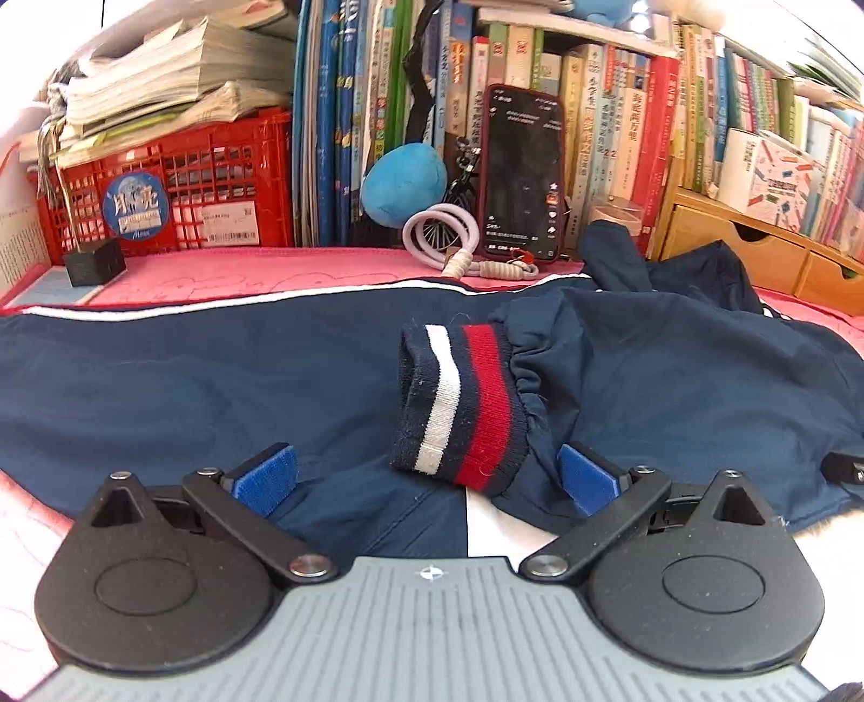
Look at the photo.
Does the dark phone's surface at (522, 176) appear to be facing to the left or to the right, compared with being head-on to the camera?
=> Right.
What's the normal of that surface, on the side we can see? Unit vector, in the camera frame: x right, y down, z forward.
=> (0.15, 0.21, -0.97)
